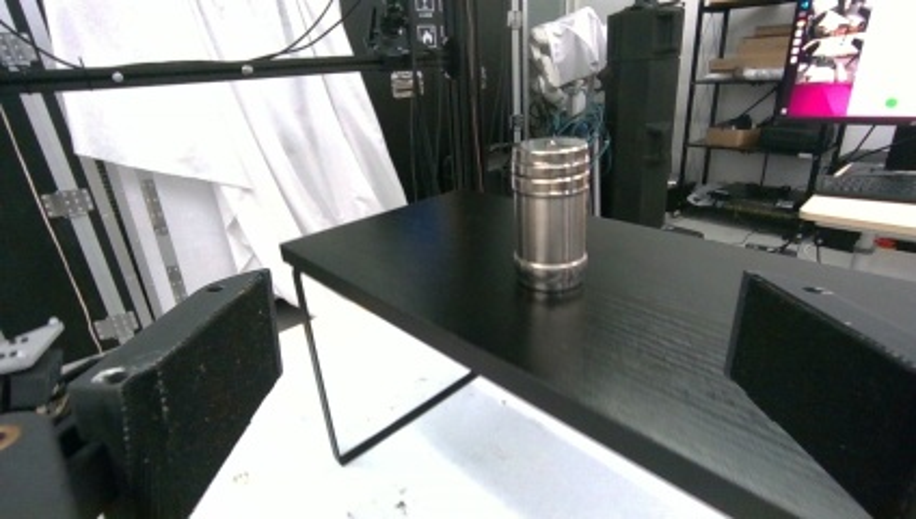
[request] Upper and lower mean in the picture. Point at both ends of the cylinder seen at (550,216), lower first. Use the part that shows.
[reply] (551,293) and (548,138)
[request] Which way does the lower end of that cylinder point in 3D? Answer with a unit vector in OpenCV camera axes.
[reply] [0.09, 0.92, 0.37]
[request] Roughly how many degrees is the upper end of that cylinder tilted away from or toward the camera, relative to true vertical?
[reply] 1° away
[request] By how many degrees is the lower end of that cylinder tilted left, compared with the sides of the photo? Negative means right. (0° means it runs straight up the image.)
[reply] -1
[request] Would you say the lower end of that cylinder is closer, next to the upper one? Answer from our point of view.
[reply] no
